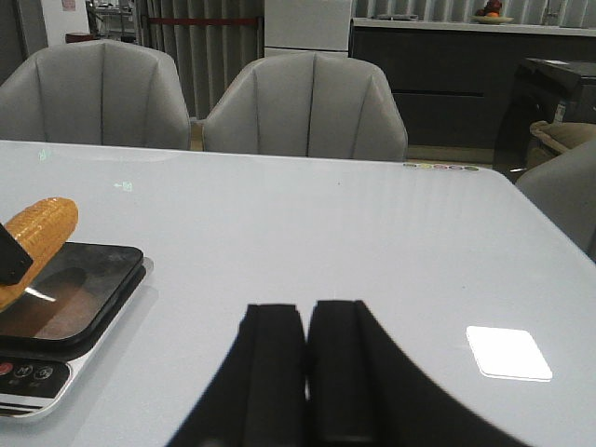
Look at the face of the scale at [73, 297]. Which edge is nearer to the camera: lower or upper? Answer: The lower edge.
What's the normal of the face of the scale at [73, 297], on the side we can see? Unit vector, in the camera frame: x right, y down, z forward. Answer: (0.03, -0.90, -0.44)
